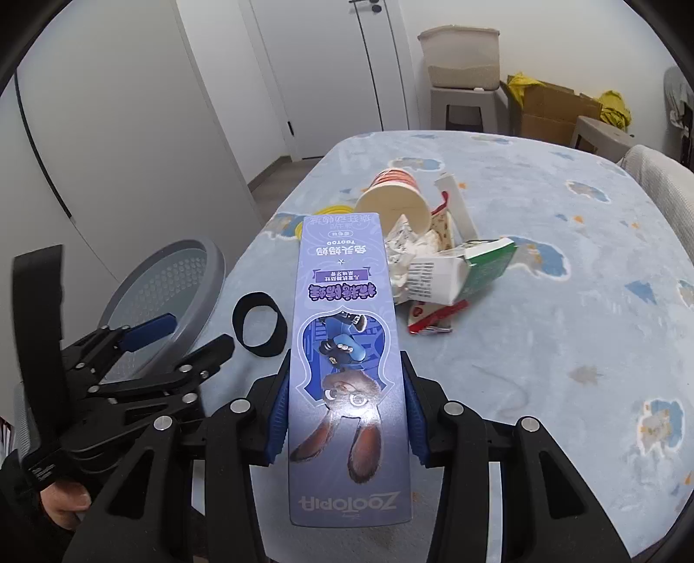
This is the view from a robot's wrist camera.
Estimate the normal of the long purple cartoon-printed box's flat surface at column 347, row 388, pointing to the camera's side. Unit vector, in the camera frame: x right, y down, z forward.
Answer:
x=-0.03, y=-0.57, z=-0.82
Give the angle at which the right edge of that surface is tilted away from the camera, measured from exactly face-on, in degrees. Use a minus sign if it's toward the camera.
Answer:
-2
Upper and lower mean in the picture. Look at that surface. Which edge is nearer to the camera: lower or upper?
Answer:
the lower edge
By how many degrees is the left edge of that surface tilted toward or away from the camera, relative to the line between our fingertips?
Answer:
2° away from the camera
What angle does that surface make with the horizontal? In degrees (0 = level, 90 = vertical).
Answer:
13°
